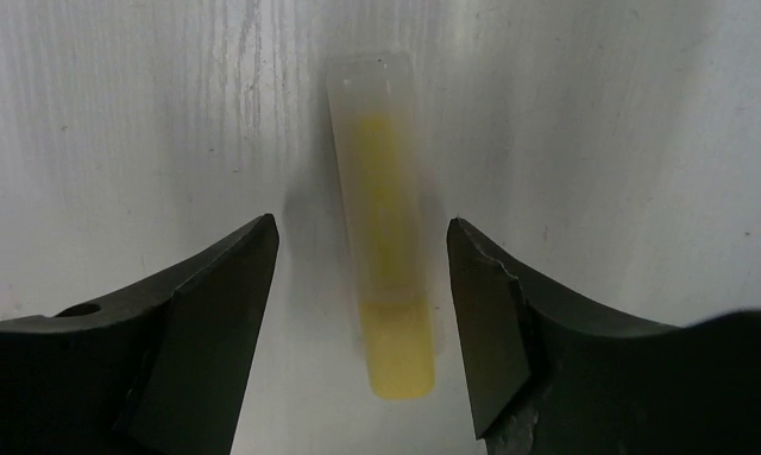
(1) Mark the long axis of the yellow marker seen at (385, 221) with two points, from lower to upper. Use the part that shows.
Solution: (403, 398) and (369, 54)
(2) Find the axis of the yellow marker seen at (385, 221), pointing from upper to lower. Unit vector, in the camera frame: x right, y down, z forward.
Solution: x=0.10, y=0.96, z=0.27
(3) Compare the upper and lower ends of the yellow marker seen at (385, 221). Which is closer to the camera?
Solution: upper
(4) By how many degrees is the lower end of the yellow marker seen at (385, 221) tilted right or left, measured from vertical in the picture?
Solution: 6 degrees right
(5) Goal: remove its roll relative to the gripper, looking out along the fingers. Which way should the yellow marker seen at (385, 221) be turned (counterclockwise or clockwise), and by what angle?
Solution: turn it 8 degrees clockwise
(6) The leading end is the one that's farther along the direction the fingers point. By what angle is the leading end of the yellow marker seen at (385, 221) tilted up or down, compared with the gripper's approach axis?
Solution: 48 degrees up
